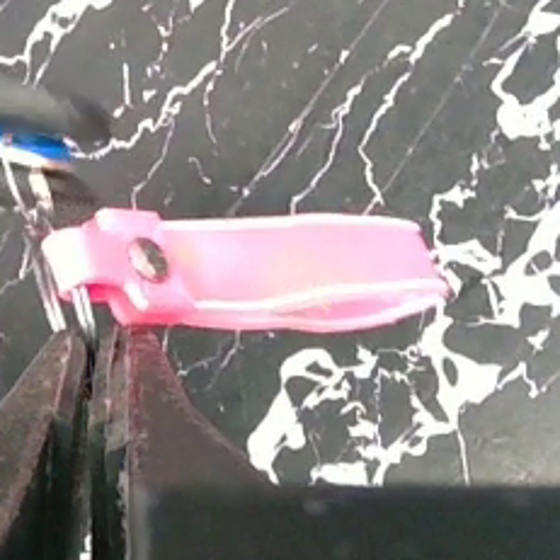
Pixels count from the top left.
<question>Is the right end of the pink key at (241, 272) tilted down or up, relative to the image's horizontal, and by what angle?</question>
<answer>2 degrees down</answer>
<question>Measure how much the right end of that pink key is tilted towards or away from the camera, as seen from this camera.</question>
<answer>44 degrees away</answer>
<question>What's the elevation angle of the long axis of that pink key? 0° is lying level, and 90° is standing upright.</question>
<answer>72 degrees</answer>
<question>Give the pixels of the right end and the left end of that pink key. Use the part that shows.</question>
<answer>(447, 279) and (41, 266)</answer>
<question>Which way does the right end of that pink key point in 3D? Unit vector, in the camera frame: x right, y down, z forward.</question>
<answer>x=0.72, y=0.02, z=0.69</answer>
